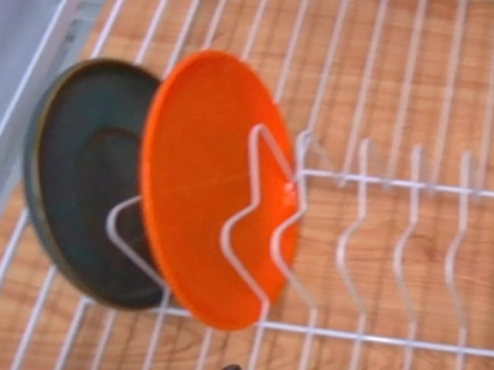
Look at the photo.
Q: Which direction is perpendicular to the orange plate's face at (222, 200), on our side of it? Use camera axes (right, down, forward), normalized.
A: x=0.84, y=-0.12, z=-0.53
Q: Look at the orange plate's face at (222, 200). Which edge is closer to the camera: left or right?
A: left
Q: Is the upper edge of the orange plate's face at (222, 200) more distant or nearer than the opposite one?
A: more distant
